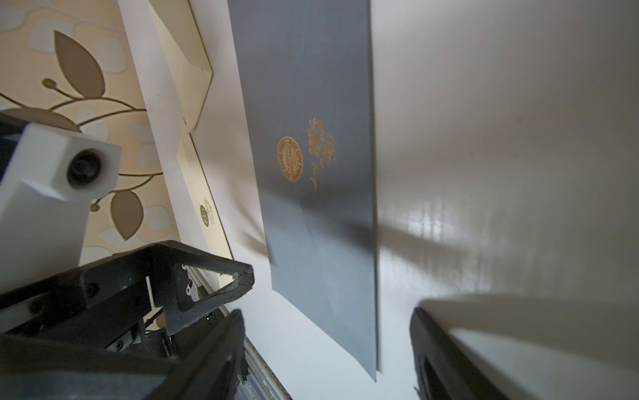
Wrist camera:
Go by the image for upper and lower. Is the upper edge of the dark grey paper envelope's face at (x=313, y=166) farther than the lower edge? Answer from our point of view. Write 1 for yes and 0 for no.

0

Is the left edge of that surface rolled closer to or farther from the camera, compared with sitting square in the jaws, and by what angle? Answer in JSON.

{"direction": "farther", "degrees": 45}

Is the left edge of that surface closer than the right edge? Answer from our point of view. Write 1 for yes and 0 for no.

0

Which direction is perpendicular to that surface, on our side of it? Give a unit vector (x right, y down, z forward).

(-0.73, 0.26, -0.63)

